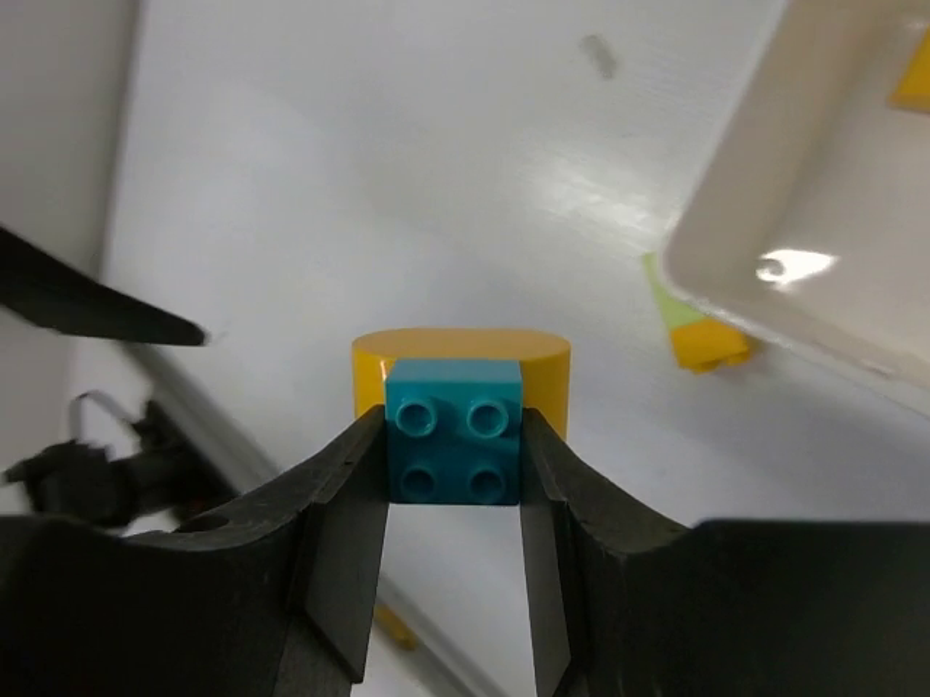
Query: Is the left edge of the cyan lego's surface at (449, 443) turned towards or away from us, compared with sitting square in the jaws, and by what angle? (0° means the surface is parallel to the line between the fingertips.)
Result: 1 deg away
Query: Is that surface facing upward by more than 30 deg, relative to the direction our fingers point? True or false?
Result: True
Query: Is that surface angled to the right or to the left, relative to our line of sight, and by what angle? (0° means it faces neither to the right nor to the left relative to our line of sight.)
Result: 4 deg left
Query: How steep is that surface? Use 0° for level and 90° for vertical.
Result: 35 deg
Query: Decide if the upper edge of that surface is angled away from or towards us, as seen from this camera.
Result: Towards
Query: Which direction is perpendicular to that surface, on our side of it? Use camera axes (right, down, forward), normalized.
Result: (-0.05, 0.19, -0.98)
